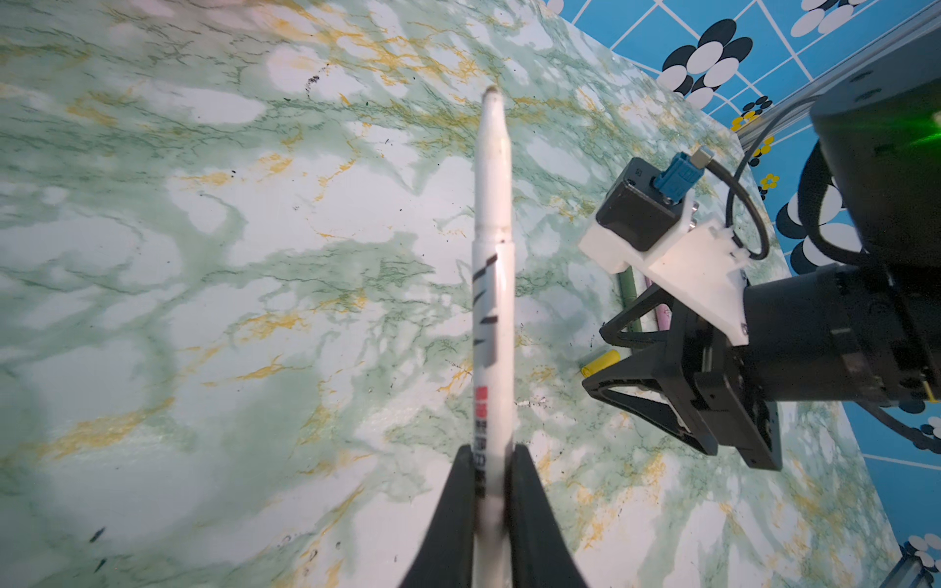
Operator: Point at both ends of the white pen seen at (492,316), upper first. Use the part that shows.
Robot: (495,86) and (491,587)
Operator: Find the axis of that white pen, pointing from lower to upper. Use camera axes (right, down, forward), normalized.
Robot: [0.00, -0.99, -0.15]
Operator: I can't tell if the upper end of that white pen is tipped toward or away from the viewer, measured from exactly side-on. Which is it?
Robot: Toward
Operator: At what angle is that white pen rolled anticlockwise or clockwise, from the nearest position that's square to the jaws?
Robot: Clockwise by 1 deg
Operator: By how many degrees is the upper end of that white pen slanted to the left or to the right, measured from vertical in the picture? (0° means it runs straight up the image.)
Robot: 0 deg
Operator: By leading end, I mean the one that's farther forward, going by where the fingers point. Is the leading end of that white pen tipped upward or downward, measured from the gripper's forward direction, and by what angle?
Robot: Up by 69 deg
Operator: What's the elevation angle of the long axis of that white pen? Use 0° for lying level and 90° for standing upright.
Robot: 24 deg
